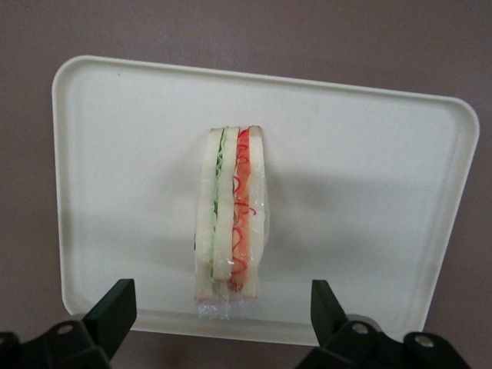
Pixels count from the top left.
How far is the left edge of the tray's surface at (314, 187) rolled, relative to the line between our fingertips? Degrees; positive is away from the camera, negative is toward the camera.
0

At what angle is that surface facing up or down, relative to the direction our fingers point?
down by 4 degrees

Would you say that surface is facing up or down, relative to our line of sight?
down

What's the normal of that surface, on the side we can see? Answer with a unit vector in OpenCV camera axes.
(0.00, 0.22, -0.98)

